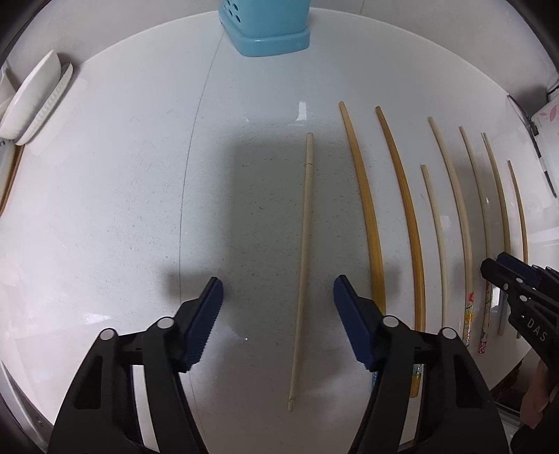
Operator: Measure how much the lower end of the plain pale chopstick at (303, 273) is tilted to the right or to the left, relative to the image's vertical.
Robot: 4 deg to the left
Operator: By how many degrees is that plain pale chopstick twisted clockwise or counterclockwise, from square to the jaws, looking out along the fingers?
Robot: 5 deg clockwise
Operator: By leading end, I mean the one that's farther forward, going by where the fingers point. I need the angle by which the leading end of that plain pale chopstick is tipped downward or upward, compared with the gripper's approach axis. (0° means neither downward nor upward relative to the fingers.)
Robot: 65 deg upward
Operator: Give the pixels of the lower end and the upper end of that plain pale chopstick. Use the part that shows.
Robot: (288, 411) and (309, 133)
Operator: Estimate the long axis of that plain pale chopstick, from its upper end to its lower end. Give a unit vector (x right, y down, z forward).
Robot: (-0.07, 0.98, -0.18)
